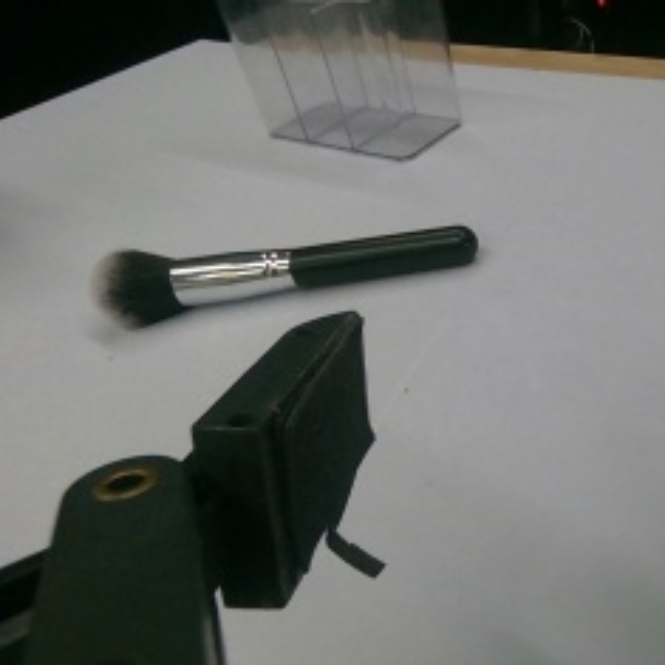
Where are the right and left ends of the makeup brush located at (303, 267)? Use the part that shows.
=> (477, 242) and (97, 298)
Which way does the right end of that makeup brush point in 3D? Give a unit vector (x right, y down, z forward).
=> [0.95, -0.15, -0.28]
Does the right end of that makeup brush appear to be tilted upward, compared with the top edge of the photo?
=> Yes.
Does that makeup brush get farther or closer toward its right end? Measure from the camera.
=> Closer.
